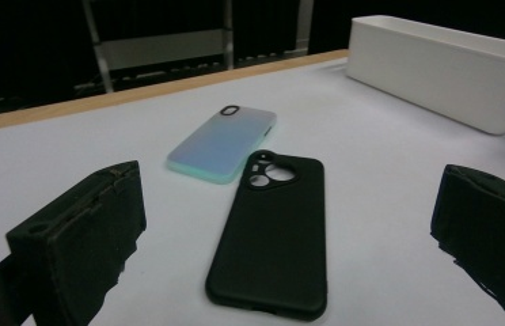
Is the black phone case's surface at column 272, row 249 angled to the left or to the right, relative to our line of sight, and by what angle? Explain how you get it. Normal (right, down, forward): x=0.03, y=-0.81, z=-0.58
Result: 5° right
